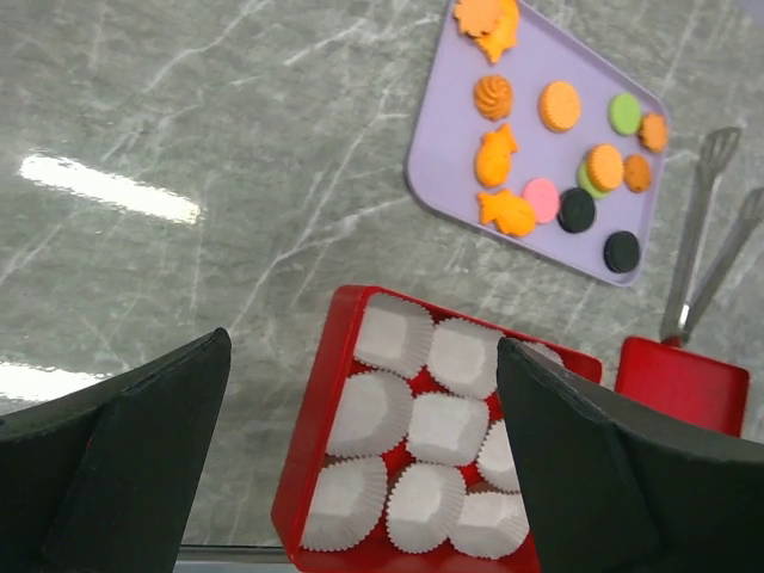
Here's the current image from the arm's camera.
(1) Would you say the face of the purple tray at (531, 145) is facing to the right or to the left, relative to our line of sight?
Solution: right
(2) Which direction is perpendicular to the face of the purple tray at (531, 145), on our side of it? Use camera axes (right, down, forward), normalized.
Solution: (0.42, 0.02, -0.91)
